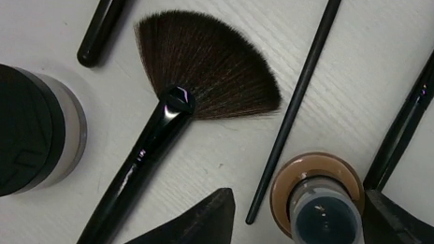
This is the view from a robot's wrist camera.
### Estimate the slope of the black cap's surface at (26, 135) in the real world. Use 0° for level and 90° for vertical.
1°

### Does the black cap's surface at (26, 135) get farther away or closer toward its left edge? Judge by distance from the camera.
Farther away

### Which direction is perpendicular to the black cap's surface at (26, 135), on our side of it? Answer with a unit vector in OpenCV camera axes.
(-0.22, -0.02, -0.98)

